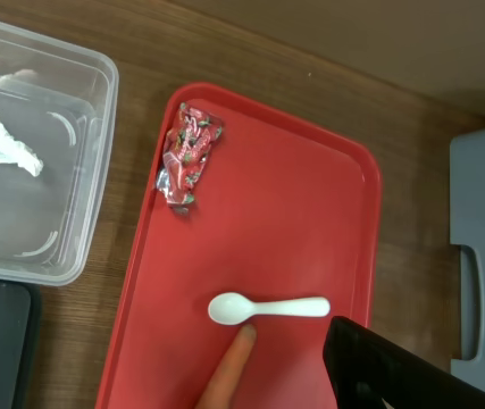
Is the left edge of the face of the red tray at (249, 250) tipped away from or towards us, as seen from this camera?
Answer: Towards
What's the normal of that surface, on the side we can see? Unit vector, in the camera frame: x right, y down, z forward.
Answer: [0.51, -0.16, -0.85]
